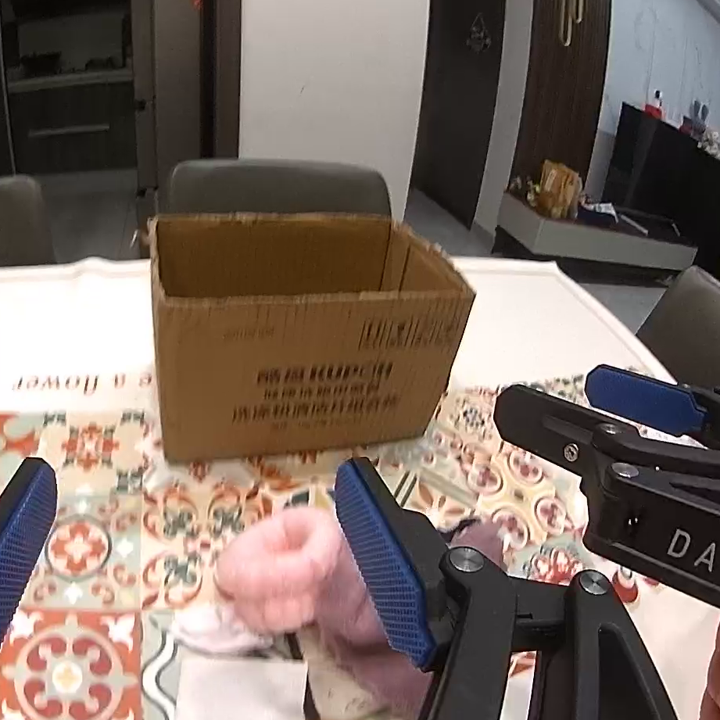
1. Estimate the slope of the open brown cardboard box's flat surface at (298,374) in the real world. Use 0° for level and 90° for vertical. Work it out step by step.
Normal (right, down, forward): x=0.34, y=0.62, z=-0.70
Up: x=0.20, y=-0.77, z=-0.60
Result: 90°.
